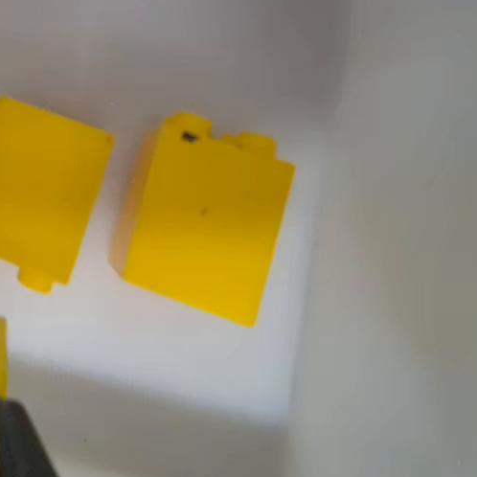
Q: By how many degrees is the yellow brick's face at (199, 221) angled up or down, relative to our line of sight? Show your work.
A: Normal (right, down, forward): (0.25, 0.10, -0.96)
Result: down by 5°
